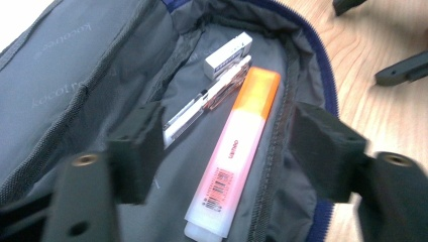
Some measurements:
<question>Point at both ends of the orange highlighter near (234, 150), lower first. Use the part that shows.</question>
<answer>(201, 238) and (264, 68)</answer>
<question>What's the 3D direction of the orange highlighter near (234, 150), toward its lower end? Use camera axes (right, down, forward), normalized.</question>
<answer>x=-0.37, y=0.83, z=-0.42</answer>
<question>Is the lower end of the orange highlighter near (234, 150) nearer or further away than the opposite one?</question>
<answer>Nearer</answer>
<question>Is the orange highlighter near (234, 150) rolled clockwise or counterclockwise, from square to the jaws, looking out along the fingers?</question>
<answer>Clockwise</answer>
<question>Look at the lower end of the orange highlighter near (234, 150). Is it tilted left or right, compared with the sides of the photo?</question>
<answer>Left</answer>
